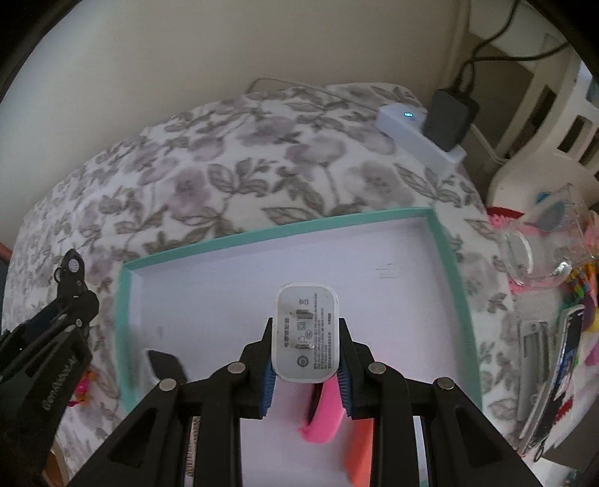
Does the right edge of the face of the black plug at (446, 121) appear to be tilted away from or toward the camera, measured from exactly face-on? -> Toward
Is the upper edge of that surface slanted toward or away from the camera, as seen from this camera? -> Toward
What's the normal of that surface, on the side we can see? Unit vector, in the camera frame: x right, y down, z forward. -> [-0.76, 0.61, -0.24]
